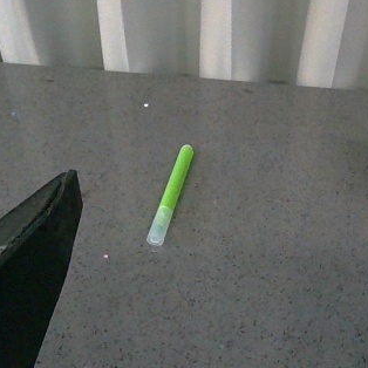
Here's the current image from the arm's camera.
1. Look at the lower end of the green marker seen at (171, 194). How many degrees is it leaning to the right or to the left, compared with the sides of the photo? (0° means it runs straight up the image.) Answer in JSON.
{"direction": "left", "degrees": 20}
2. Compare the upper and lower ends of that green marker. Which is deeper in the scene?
The upper end
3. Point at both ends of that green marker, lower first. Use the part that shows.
(153, 245) and (189, 145)
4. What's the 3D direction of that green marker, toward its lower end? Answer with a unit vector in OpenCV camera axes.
(-0.24, 0.69, -0.68)
